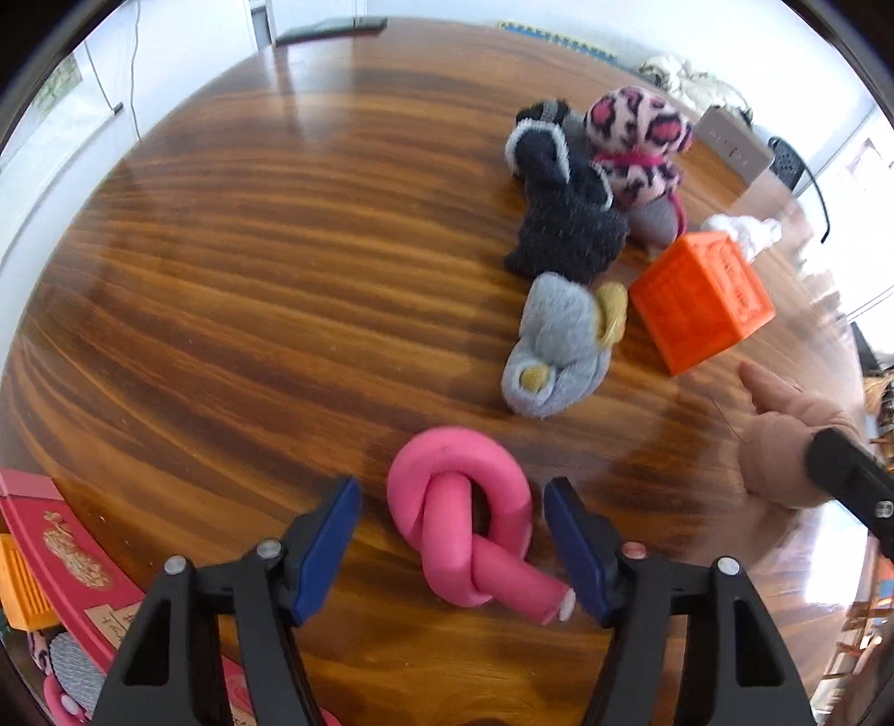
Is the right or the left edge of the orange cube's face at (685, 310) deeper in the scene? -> The left edge.
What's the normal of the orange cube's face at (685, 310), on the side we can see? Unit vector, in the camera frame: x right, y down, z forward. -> [-0.89, 0.36, -0.28]
